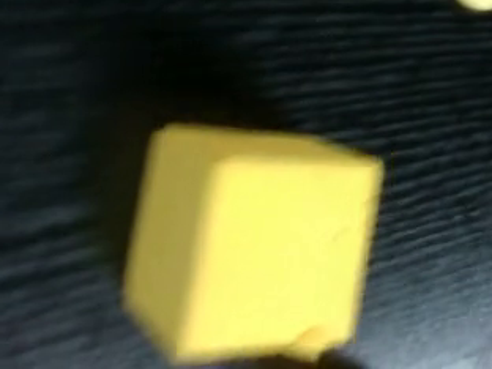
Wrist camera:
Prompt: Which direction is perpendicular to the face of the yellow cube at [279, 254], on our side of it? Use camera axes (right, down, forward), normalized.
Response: [0.37, 0.16, -0.91]

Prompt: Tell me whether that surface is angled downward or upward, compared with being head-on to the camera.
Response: Down

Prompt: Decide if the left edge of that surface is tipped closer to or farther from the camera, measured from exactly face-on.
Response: Closer

